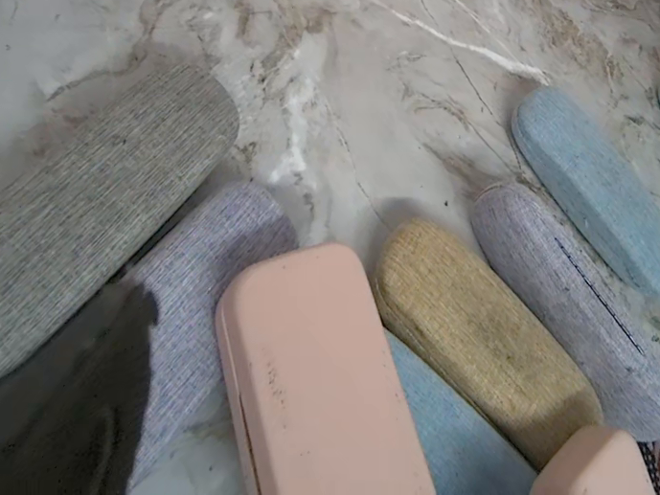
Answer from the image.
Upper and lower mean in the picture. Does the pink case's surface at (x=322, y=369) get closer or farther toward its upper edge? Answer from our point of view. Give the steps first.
Normal (right, down, forward): (0.46, -0.33, -0.83)
Result: farther

